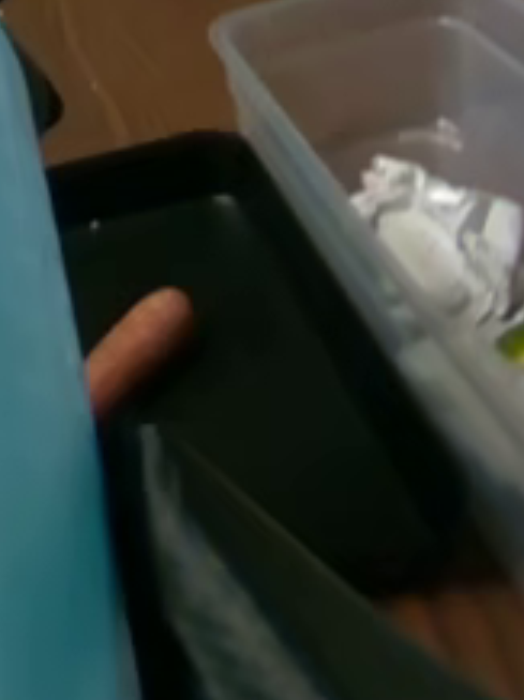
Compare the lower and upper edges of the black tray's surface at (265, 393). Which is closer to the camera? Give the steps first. Normal (right, down, forward): (-0.06, -0.69, -0.72)
Result: Lower
